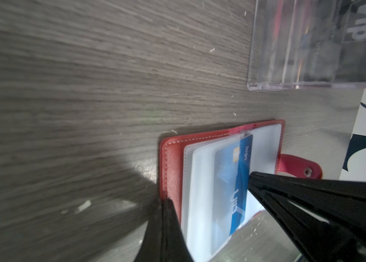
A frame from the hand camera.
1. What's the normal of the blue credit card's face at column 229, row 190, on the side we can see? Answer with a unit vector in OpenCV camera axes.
[0.62, 0.19, -0.76]
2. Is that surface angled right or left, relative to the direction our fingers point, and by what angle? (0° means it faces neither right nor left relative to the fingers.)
right by 30°
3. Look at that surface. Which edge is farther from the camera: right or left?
right
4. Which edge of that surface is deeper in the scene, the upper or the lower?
lower
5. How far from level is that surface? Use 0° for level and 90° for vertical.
1°
